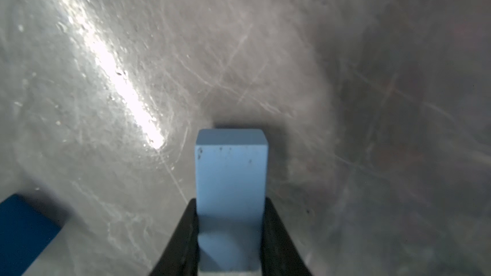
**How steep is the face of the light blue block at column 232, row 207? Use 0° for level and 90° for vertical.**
3°

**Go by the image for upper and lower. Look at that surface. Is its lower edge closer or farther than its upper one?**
farther

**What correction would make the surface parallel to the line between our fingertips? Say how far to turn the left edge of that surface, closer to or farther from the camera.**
turn it 1° farther from the camera

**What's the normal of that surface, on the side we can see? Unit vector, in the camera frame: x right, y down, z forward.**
(0.13, 0.37, -0.92)

